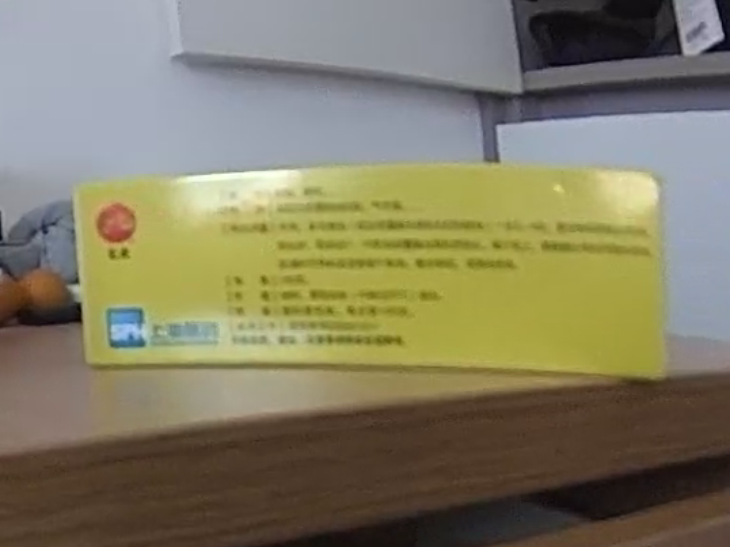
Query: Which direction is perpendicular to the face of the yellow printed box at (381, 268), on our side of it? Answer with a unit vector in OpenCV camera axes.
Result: (-0.12, 0.03, -0.99)
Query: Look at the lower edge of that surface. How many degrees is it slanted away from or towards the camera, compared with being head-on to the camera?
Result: away from the camera by 1°
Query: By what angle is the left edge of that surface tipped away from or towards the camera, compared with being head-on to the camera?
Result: away from the camera by 6°
